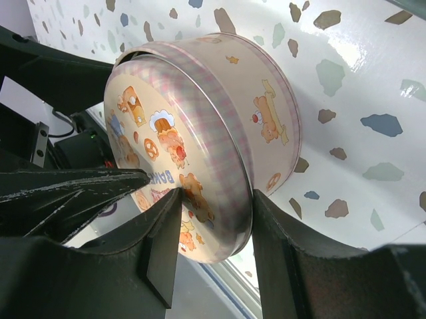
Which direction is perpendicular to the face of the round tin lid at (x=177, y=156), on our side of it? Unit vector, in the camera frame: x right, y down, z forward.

(-0.70, 0.39, -0.59)

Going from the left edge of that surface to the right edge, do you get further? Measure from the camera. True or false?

false

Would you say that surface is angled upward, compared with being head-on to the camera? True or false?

false

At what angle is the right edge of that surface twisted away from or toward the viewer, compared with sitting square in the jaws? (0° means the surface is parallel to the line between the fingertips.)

toward the viewer by 44 deg

